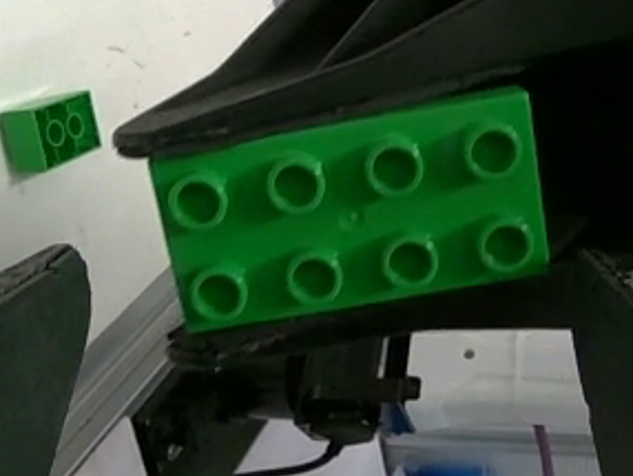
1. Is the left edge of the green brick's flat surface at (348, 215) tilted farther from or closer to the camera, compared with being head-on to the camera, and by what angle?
0°.
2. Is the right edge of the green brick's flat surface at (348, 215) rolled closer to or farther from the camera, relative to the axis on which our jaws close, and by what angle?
Farther from the camera by 2°.
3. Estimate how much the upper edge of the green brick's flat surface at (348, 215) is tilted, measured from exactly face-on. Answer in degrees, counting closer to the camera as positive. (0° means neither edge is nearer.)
14
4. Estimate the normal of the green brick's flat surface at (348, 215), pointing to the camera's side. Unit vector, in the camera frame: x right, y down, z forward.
(-0.03, 0.26, -0.96)
